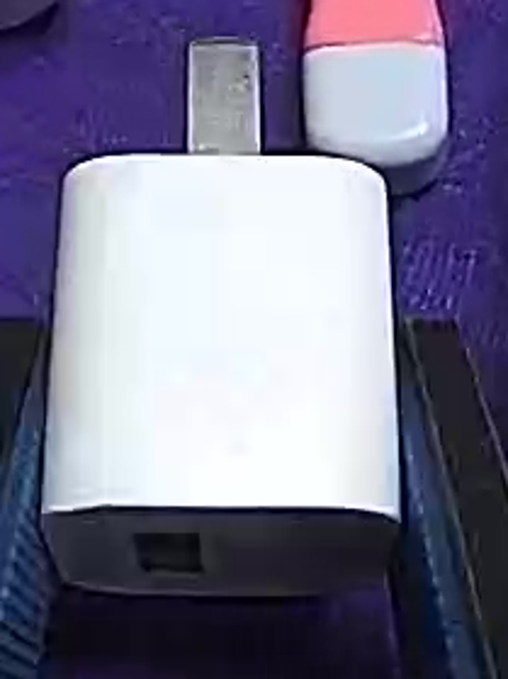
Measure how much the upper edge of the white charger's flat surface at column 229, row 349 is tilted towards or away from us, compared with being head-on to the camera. Away from us by 20 degrees
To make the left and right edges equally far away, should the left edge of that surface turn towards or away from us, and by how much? Turn it away from us by 4 degrees
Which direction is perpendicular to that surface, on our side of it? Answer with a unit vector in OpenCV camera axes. (0.07, -0.35, -0.93)
